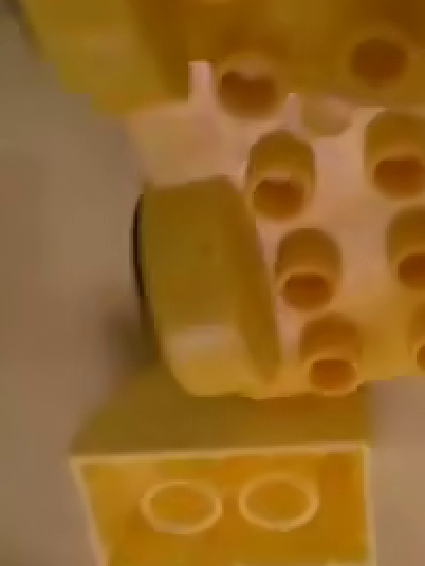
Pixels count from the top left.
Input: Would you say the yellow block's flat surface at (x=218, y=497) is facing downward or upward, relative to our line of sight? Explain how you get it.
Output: Normal (right, down, forward): (-0.06, 0.64, -0.77)
Result: downward
